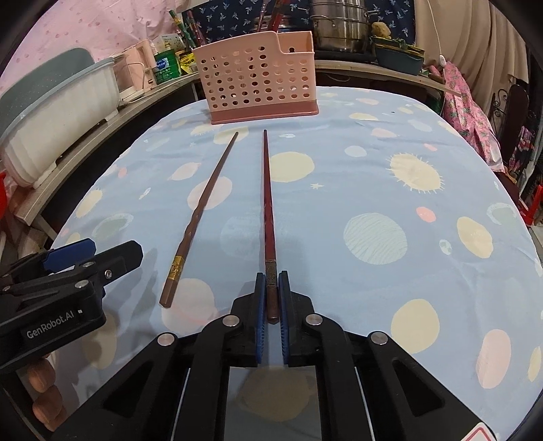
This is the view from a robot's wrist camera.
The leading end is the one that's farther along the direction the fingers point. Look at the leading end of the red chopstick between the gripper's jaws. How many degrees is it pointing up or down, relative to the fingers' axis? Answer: 35° up
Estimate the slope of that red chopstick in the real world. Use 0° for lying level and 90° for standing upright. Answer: 1°
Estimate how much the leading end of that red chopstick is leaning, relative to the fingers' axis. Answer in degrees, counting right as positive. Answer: -3
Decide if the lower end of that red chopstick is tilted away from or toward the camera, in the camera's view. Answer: toward the camera
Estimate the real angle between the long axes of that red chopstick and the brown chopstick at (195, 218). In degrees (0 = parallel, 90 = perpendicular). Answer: 8°
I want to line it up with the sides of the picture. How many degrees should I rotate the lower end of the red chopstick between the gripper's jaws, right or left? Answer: turn it 3° left
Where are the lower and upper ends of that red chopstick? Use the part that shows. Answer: (273, 324) and (264, 130)
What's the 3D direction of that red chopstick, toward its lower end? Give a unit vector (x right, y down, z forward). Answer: [0.04, 0.74, -0.67]
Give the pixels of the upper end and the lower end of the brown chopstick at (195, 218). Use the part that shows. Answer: (237, 132) and (164, 308)
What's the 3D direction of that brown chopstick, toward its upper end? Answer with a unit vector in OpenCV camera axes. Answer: [0.10, -0.75, 0.65]
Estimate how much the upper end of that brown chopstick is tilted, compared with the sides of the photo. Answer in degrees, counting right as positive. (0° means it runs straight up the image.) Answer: 23
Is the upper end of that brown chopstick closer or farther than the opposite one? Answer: farther
